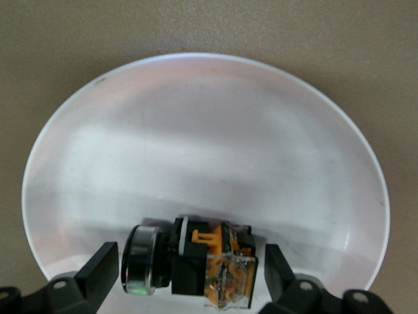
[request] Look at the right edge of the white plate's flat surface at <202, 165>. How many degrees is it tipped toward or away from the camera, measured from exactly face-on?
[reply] 6° toward the camera
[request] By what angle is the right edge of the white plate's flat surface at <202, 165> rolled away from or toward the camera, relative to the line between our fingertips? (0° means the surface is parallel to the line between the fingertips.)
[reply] 4° toward the camera
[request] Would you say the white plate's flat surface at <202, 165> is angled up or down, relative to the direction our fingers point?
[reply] down
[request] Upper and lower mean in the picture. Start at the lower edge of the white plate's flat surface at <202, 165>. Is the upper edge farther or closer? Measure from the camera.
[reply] closer
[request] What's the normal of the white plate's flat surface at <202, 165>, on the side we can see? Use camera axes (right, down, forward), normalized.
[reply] x=-0.07, y=0.35, z=-0.94
